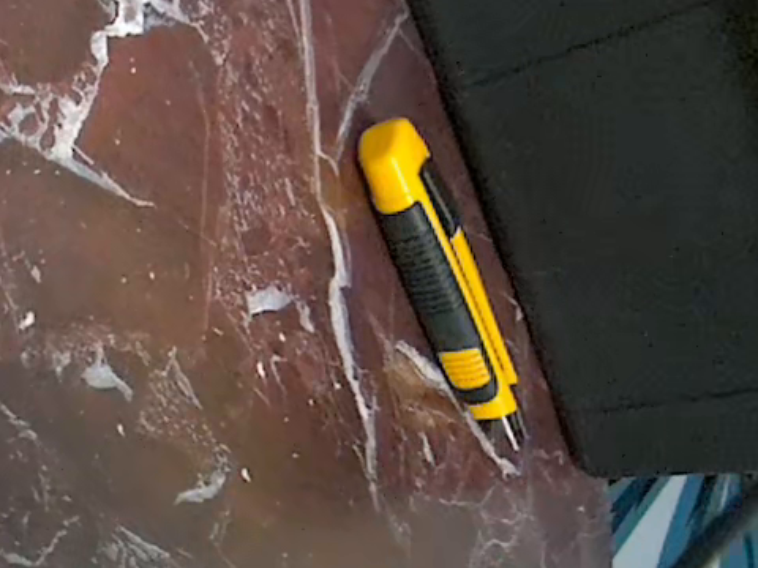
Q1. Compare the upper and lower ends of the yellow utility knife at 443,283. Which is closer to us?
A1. upper

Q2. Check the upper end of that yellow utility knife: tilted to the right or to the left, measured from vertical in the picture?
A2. left

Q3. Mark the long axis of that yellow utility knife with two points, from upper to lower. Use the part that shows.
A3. 377,125 and 510,447

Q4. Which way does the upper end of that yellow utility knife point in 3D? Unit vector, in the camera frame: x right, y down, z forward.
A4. [-0.33, -0.81, -0.49]

